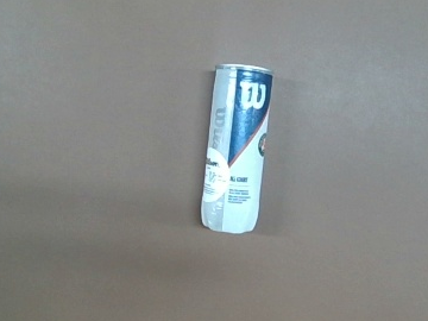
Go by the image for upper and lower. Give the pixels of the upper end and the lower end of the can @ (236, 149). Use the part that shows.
(245, 65) and (228, 232)

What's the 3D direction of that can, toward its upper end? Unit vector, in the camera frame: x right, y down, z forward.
x=0.10, y=-0.99, z=-0.08

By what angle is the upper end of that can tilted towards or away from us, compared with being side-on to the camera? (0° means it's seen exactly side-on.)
towards us by 3 degrees

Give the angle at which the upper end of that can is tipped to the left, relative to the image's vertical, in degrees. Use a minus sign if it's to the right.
-6

